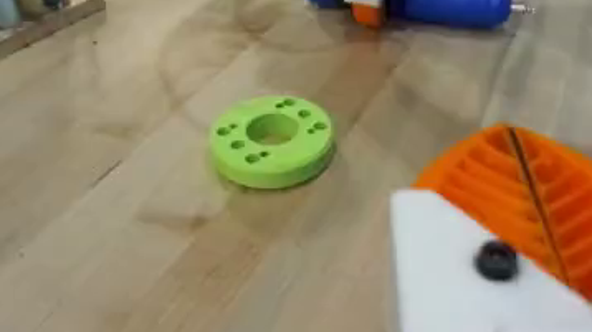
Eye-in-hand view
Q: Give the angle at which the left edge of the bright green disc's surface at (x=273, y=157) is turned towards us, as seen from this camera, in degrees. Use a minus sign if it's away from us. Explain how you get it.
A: Normal (right, down, forward): [-0.05, -0.74, -0.67]
Result: -6
